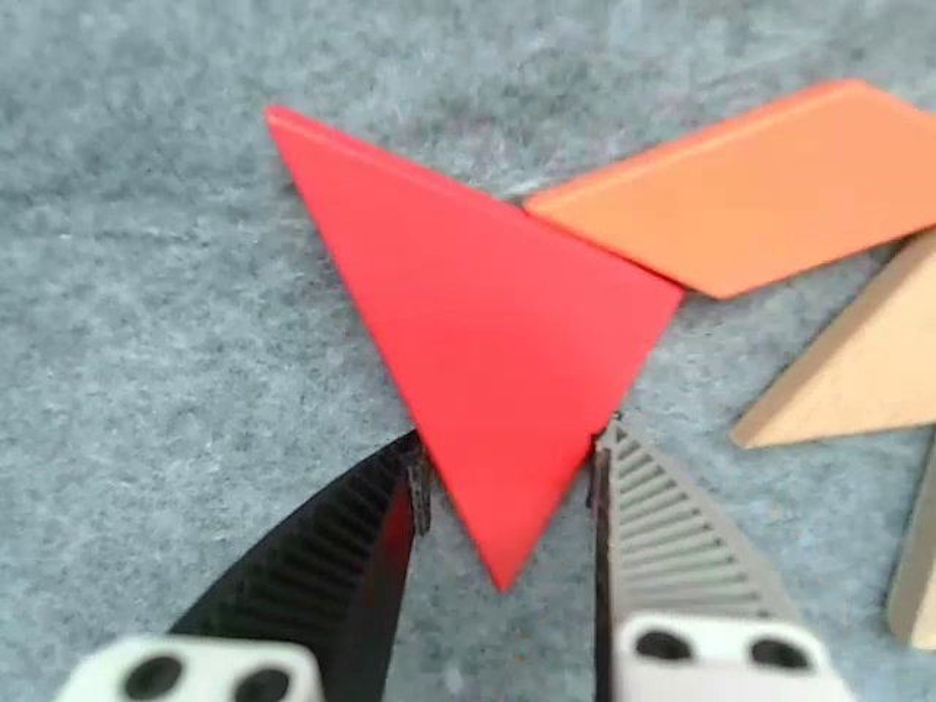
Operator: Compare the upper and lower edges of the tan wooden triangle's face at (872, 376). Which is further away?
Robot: Lower
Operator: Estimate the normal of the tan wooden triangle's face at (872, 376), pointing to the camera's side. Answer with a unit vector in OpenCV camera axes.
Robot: x=-0.04, y=0.34, z=-0.94
